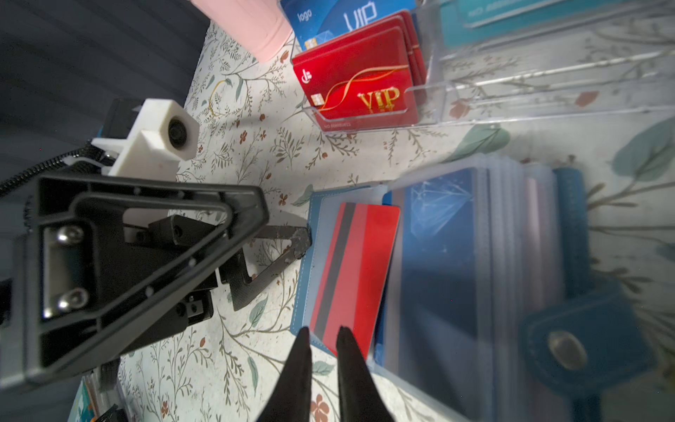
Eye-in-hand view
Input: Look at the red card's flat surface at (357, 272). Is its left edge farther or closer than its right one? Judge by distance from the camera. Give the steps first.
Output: Normal (right, down, forward): [-0.74, -0.25, -0.62]
Result: farther
